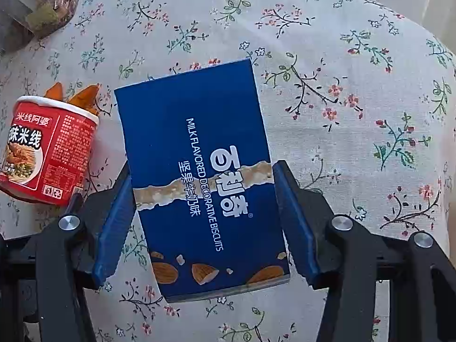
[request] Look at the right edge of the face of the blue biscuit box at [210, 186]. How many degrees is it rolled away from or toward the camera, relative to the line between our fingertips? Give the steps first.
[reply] Normal (right, down, forward): (0.03, 0.14, -0.99)
Line between the fingertips: (1.00, -0.01, 0.07)
Result: toward by 3°
